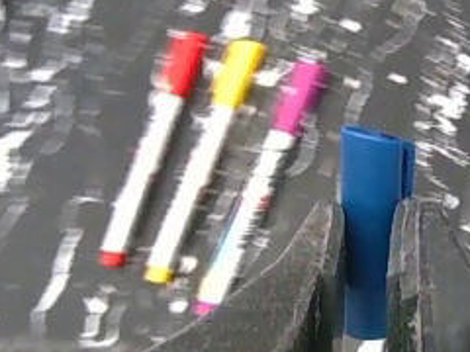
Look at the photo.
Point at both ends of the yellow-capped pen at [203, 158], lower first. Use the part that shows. [154, 282] and [251, 39]
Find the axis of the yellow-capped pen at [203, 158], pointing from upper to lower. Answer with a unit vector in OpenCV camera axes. x=-0.34, y=0.92, z=-0.18
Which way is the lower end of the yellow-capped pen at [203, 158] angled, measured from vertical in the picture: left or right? left
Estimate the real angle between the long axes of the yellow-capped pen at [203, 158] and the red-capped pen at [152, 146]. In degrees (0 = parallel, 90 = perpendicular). 2°
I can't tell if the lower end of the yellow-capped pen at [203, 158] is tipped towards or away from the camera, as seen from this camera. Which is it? towards
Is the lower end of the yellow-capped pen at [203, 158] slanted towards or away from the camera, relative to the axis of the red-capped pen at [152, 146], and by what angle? 0°
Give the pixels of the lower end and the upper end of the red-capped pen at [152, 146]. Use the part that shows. [106, 265] and [196, 32]
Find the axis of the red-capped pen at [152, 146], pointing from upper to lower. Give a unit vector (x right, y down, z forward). x=-0.31, y=0.93, z=-0.19
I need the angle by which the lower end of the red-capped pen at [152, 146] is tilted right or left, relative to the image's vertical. 21° left
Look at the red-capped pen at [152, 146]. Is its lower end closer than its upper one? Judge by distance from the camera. yes
